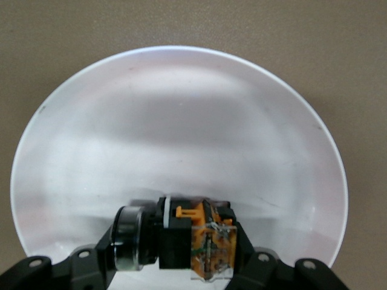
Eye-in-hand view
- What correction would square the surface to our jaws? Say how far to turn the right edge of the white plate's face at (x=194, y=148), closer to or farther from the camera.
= turn it farther from the camera by 2°
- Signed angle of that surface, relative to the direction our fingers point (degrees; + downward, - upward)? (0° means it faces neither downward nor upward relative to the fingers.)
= 10
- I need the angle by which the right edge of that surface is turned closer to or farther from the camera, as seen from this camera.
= closer to the camera by 2°
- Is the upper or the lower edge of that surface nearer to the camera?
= the upper edge
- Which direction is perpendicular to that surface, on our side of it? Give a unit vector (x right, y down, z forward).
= x=-0.03, y=0.29, z=-0.96
